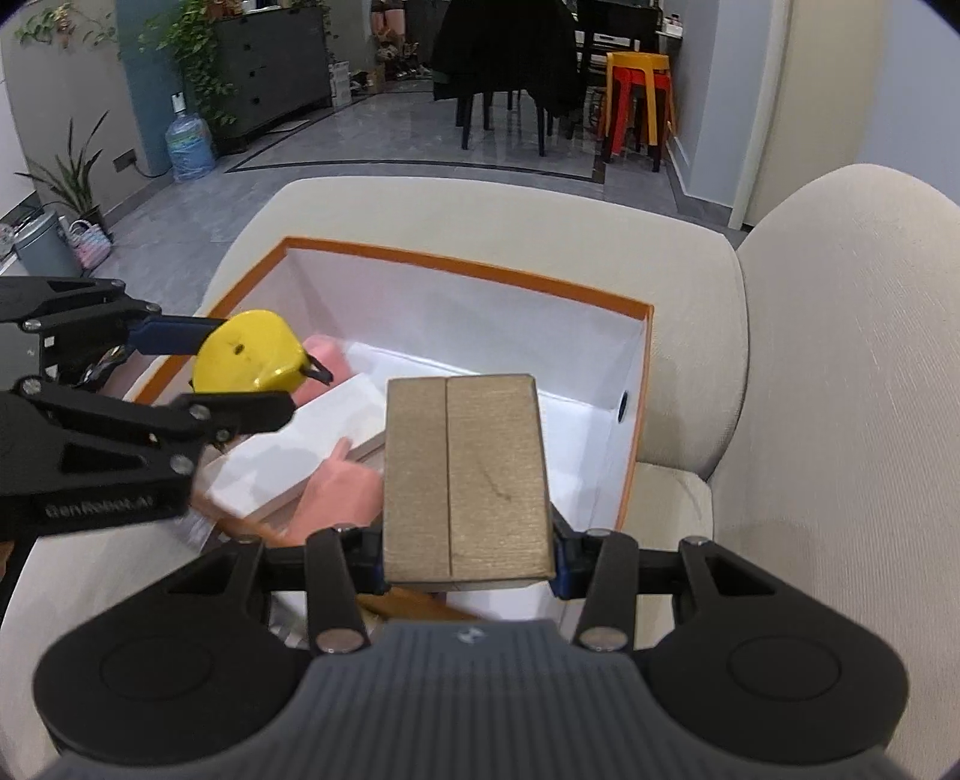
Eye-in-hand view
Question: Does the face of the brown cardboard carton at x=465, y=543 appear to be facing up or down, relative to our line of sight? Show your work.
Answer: Normal (right, down, forward): [-0.06, -0.59, -0.80]
Result: Up

